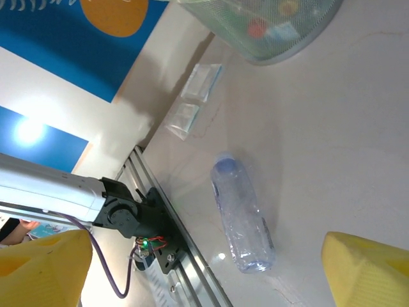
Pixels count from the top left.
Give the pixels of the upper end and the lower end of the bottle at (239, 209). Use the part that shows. (222, 153) and (258, 272)
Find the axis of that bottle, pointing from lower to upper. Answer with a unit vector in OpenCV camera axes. [-0.18, -0.74, 0.64]
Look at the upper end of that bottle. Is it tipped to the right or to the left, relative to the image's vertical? Left
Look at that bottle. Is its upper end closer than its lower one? No
